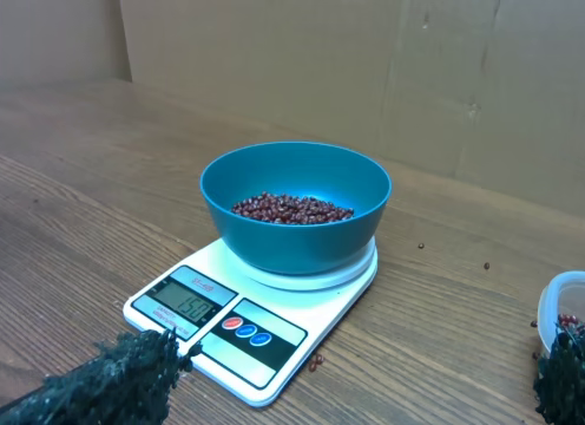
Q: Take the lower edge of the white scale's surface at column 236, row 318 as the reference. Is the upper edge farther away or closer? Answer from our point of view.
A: Farther away
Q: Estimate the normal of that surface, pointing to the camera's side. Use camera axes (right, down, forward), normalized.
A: [-0.05, -0.81, -0.59]
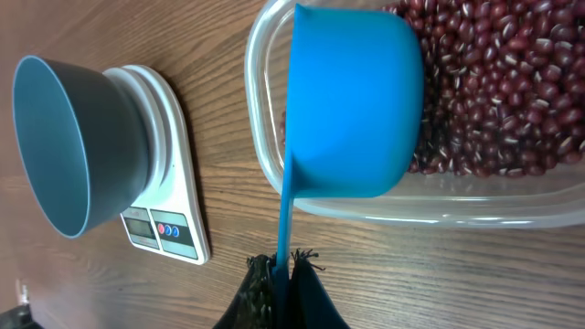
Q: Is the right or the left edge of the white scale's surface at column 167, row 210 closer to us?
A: Right
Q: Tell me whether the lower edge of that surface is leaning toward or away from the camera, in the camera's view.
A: Away
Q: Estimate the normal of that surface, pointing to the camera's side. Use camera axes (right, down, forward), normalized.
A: [-0.54, 0.26, -0.80]
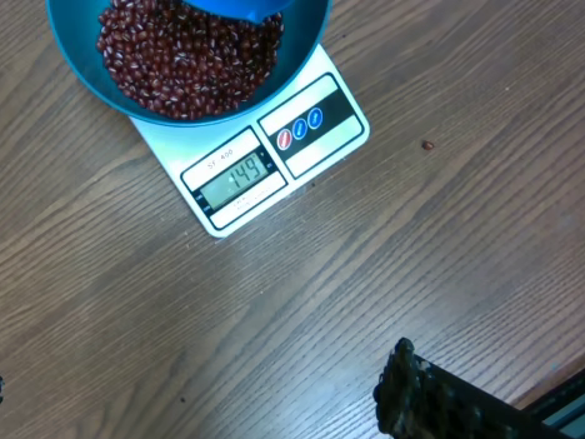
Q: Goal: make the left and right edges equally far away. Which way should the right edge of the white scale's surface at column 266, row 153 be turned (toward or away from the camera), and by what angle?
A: Turn it 11 degrees toward the camera
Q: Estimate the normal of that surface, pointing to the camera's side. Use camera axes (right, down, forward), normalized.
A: [0.25, 0.13, -0.96]
